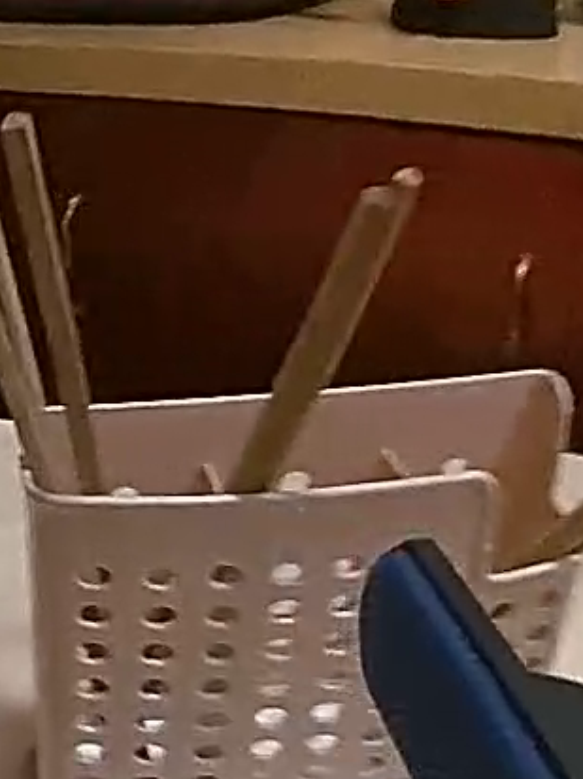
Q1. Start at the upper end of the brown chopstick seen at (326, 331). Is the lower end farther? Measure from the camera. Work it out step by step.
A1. Ends: lower (242, 497); upper (403, 163)
Axis, upper to lower (right, down, forward): x=-0.37, y=0.75, z=0.55
Result: Yes

